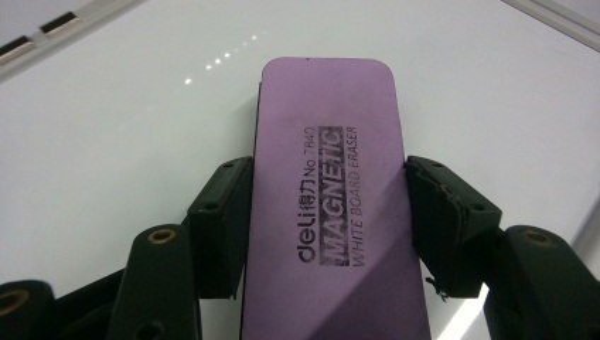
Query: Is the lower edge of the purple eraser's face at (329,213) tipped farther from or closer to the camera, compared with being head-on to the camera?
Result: closer
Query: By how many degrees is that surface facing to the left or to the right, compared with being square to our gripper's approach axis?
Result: 1 deg right
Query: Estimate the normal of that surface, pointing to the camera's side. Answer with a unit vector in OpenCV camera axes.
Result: x=0.01, y=-0.41, z=-0.91
